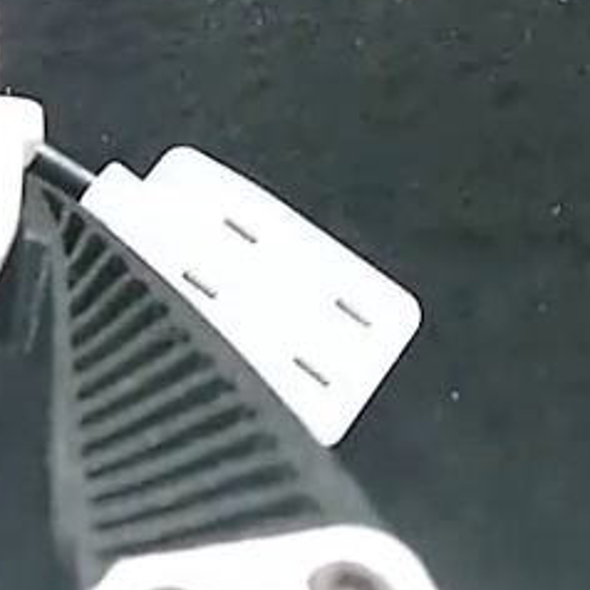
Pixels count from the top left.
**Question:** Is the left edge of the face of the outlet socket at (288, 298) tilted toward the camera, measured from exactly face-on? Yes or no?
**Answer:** yes

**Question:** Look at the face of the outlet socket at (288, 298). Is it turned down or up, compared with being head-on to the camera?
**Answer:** up

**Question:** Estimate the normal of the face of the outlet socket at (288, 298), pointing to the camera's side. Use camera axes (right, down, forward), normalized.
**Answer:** (0.21, -0.22, -0.95)

